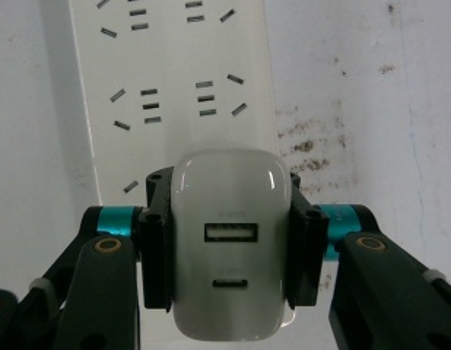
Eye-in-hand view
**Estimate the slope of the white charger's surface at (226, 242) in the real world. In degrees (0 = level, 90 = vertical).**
4°.

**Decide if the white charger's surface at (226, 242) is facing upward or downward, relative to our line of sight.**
Down.

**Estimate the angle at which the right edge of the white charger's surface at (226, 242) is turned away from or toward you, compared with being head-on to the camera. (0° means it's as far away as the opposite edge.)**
6° away.

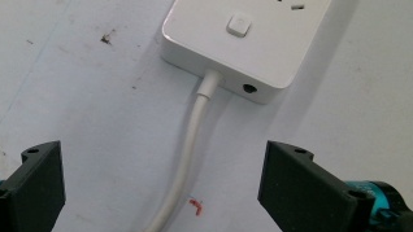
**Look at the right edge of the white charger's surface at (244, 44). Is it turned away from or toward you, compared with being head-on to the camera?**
Away.

